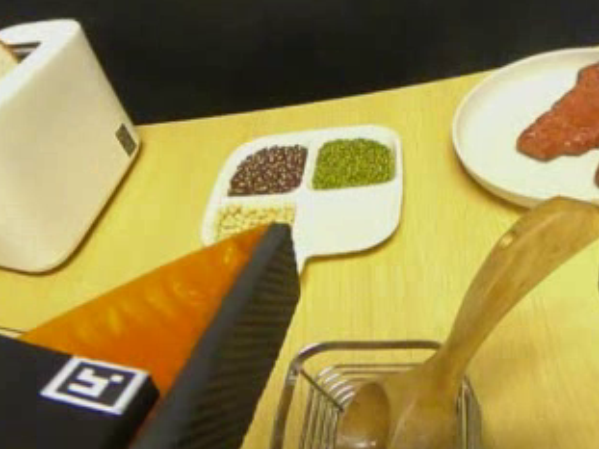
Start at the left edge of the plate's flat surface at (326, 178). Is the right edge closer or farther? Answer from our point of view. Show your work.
Normal (right, down, forward): x=-0.31, y=-0.65, z=-0.69
Result: closer

